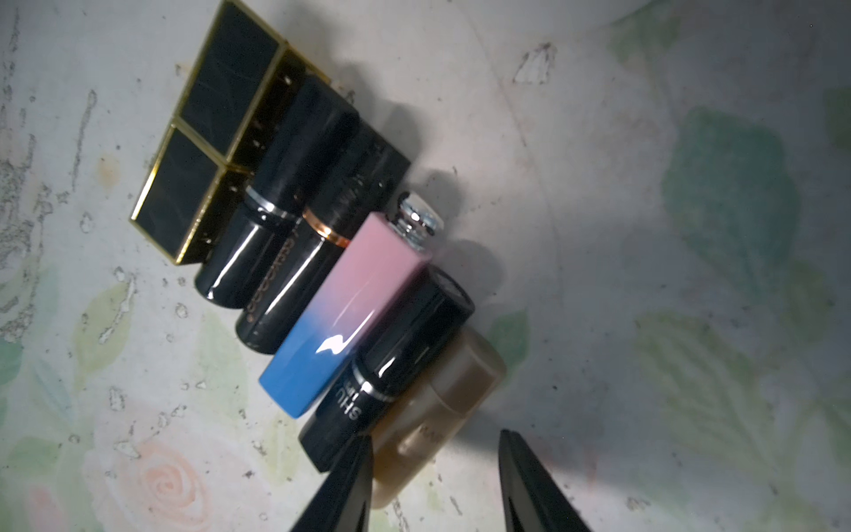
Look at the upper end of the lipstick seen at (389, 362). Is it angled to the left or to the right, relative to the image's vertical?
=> right
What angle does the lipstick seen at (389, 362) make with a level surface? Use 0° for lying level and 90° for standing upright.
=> 2°
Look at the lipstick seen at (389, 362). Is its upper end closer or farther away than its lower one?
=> closer
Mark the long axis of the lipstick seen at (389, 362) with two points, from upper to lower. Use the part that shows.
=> (455, 281) and (309, 460)
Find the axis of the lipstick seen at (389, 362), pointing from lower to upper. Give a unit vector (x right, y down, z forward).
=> [0.63, -0.75, -0.19]
